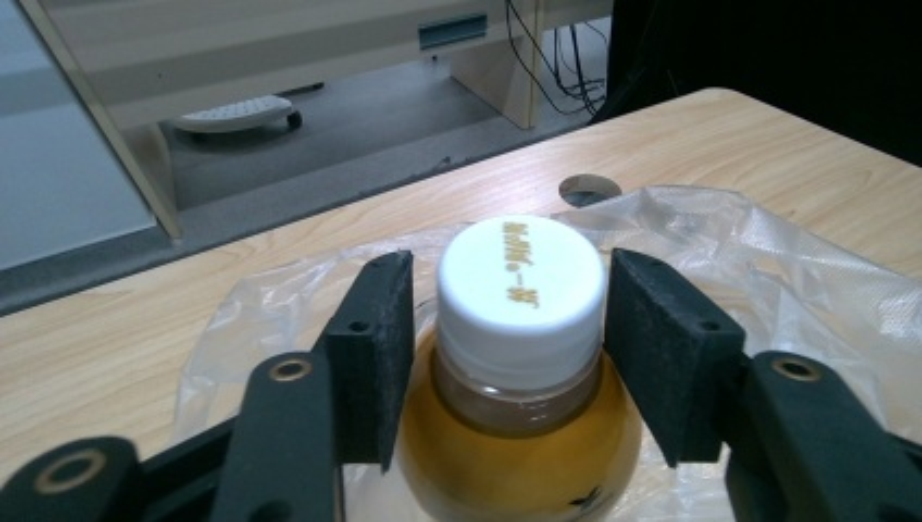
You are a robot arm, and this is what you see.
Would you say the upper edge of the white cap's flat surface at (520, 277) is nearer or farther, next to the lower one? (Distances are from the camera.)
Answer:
farther
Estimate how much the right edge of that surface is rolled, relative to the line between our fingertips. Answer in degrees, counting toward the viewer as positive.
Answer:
-1
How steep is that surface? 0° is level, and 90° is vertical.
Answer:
7°
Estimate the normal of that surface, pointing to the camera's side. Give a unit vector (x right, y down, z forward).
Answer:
x=0.02, y=-0.65, z=-0.76
